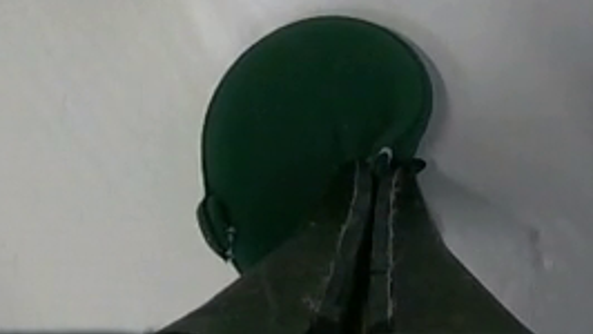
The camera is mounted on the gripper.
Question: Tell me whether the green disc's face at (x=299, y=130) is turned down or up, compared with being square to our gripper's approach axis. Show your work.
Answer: Normal (right, down, forward): x=-0.25, y=0.22, z=-0.94
Fingers: x=0.09, y=-0.83, z=0.55
Result: Up

